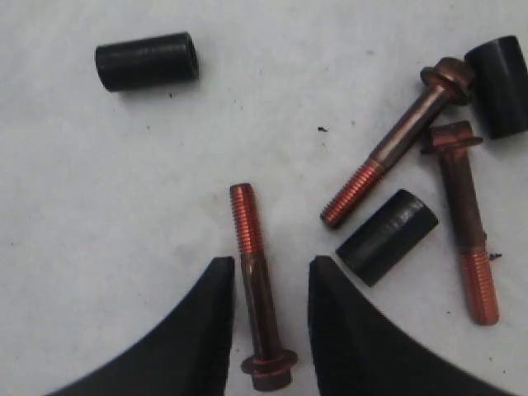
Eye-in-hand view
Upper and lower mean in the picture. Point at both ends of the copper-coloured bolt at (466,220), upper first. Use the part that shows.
(445,125) and (488,324)

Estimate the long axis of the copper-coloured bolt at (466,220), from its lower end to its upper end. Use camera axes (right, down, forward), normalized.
[-0.23, -0.97, -0.09]

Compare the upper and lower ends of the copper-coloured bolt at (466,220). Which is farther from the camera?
Lower

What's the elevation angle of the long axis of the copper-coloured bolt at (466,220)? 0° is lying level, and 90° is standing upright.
5°

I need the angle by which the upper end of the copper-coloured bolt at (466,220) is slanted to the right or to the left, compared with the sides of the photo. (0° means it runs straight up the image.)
12° left

